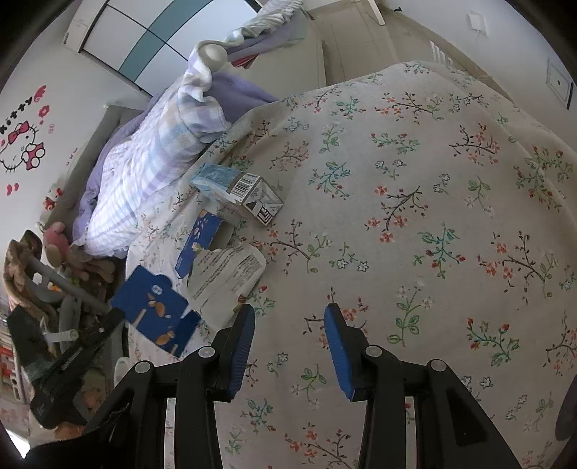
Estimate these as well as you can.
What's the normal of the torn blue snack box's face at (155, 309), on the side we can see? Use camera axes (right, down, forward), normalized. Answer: (0.47, -0.39, -0.79)
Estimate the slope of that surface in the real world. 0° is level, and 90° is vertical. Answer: 58°
